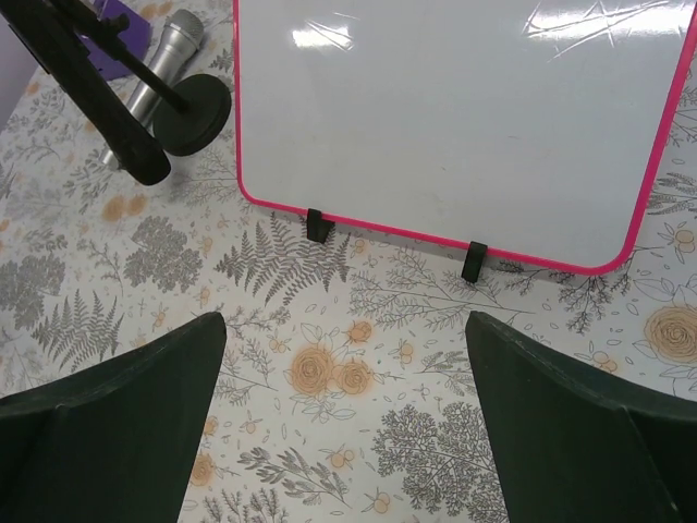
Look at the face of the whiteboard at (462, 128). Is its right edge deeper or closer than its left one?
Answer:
closer
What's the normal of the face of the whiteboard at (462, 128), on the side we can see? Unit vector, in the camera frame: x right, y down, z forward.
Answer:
(-0.51, 0.26, -0.82)
